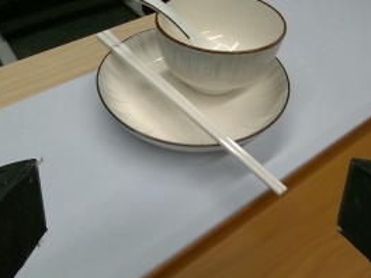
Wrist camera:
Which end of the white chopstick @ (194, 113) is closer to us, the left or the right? right
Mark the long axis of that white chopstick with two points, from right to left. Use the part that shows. (284, 191) and (99, 32)
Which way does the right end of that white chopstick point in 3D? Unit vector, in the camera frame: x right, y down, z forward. (0.62, 0.59, -0.53)
